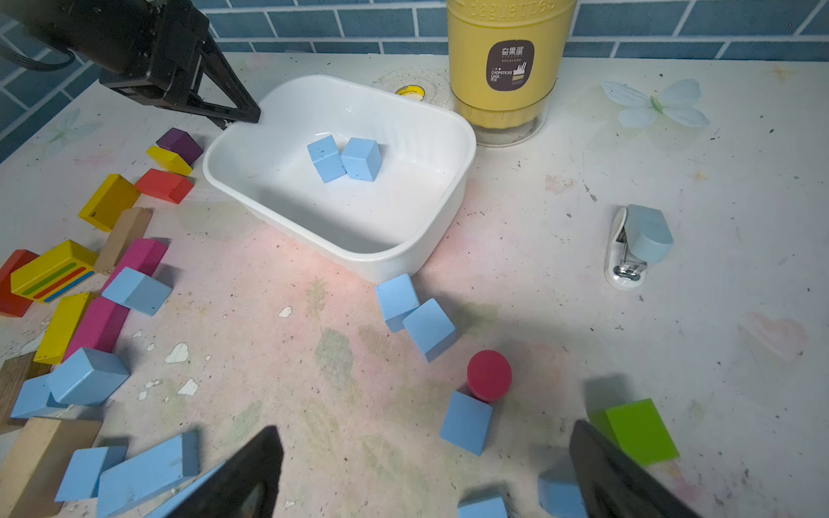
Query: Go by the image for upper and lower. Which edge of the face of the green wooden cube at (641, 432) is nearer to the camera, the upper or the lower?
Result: The lower edge
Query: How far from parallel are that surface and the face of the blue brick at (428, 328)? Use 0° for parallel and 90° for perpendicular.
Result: 5°
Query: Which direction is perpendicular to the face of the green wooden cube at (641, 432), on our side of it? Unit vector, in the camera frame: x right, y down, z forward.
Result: x=-0.14, y=-0.55, z=-0.82
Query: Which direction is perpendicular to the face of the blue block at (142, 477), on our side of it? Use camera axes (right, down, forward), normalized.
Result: x=-0.12, y=-0.45, z=-0.89
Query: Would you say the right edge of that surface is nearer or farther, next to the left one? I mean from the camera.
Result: Nearer
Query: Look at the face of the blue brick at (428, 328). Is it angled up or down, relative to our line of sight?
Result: Up
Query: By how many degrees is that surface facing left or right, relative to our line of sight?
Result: 5° left
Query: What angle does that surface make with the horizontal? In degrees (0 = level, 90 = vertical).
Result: 2°
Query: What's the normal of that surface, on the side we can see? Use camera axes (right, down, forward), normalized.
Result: x=-0.12, y=-0.49, z=-0.86
